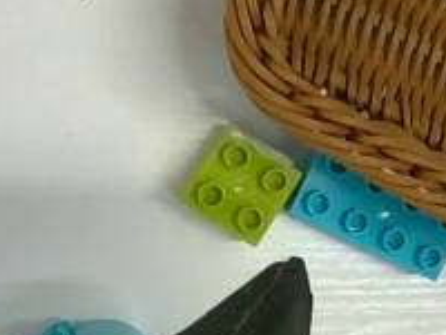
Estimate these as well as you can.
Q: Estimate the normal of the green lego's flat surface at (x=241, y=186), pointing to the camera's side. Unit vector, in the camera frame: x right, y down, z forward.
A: [0.03, 0.04, -1.00]
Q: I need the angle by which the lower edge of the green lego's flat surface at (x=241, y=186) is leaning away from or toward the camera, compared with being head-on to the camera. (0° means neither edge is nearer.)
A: 3 degrees away
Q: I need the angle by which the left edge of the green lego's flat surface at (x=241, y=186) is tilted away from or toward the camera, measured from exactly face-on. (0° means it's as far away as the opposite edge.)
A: 3 degrees toward
